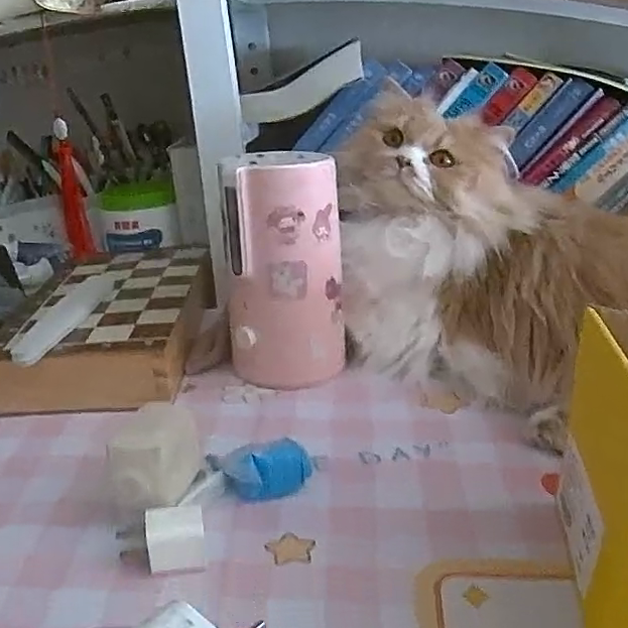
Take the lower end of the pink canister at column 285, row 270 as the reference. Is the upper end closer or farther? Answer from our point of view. closer
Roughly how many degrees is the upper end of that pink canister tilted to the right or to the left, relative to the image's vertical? left by 4 degrees
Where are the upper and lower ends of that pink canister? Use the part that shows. column 275, row 152 and column 293, row 389
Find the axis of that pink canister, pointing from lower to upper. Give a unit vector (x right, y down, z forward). (-0.03, -0.94, -0.33)
